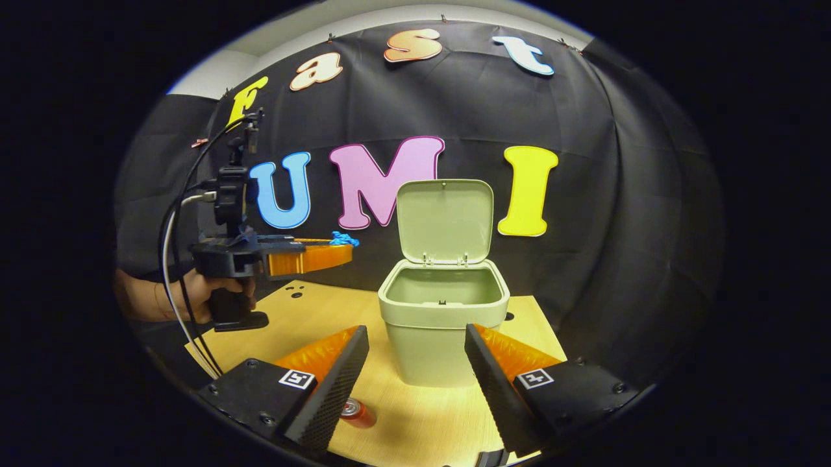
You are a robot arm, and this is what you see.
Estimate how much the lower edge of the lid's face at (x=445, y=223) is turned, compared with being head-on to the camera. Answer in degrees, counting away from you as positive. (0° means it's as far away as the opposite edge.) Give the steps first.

Normal (right, down, forward): [-0.15, 0.37, -0.92]
Result: 19

